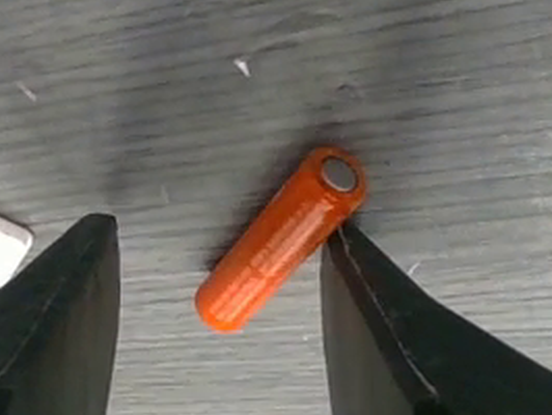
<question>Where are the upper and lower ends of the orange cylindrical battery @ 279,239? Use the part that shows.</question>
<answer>353,158 and 205,321</answer>
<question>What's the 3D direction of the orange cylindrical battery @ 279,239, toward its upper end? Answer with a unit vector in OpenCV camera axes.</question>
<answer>(0.54, -0.61, -0.57)</answer>
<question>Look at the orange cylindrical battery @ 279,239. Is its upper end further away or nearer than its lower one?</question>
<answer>nearer</answer>
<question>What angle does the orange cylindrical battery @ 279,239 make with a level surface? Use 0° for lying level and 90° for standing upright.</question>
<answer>10 deg</answer>
